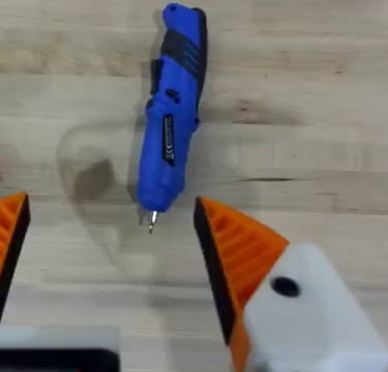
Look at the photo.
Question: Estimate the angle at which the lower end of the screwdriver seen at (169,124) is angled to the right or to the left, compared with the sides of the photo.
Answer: 10° to the left

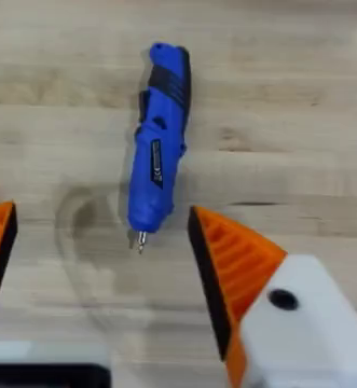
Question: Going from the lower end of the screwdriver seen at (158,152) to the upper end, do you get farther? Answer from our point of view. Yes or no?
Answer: yes

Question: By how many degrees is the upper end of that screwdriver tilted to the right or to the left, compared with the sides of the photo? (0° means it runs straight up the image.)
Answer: 11° to the right

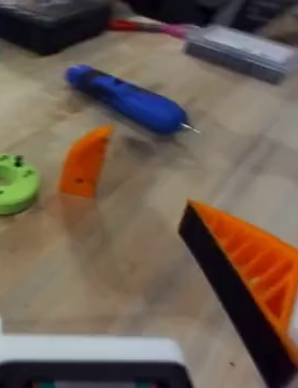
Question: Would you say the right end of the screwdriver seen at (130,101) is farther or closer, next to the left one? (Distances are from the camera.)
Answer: closer

